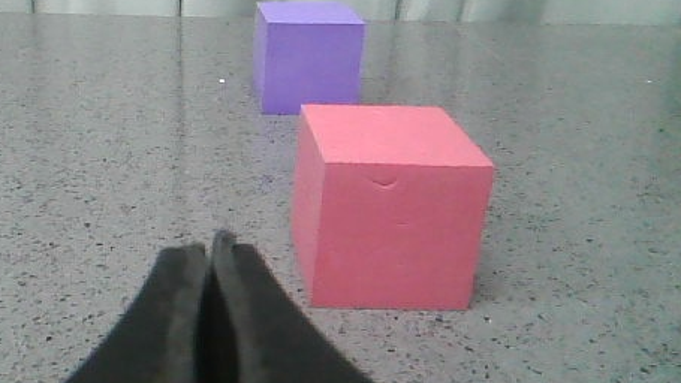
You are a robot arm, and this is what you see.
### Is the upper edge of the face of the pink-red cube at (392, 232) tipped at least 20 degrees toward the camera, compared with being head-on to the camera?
yes

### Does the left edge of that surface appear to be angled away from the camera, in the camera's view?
no

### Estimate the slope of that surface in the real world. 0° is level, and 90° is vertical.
90 degrees

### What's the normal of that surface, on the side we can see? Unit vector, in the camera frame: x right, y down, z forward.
x=0.16, y=0.45, z=-0.88

